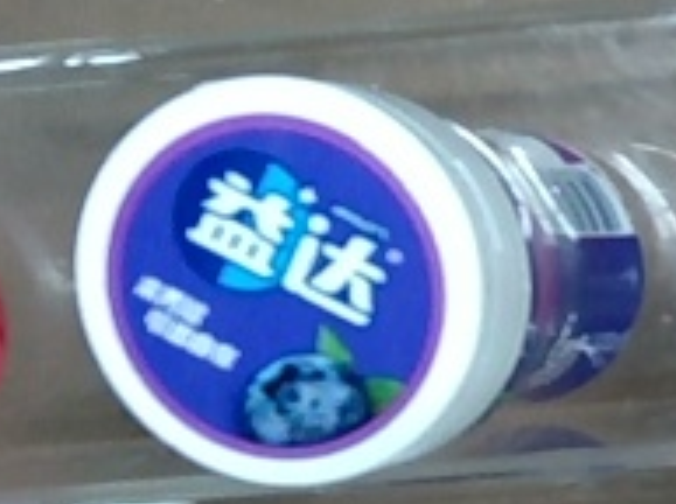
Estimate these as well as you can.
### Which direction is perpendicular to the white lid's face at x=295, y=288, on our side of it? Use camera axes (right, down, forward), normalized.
(-0.47, 0.01, -0.88)

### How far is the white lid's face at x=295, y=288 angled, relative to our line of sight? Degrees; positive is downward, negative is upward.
3

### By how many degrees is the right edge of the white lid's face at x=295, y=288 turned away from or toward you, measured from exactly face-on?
29° toward.

